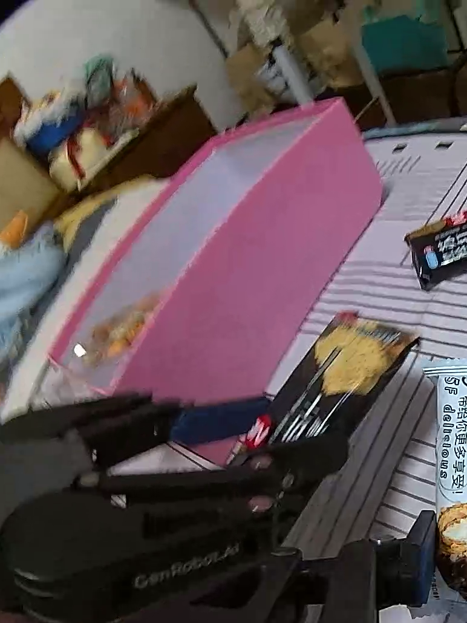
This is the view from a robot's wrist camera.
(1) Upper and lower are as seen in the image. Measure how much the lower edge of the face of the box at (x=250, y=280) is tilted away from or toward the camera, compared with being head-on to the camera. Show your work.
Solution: Normal (right, down, forward): (0.58, 0.08, -0.81)
Result: Away by 3 degrees
